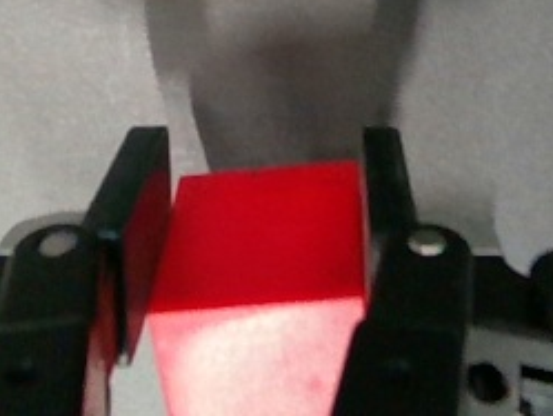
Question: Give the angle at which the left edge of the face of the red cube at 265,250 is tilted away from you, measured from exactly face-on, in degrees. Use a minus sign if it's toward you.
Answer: 5

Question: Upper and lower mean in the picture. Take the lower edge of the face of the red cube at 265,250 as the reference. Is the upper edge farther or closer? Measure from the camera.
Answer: farther

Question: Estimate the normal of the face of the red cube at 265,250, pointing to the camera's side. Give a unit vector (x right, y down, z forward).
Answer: (-0.05, -0.72, -0.69)

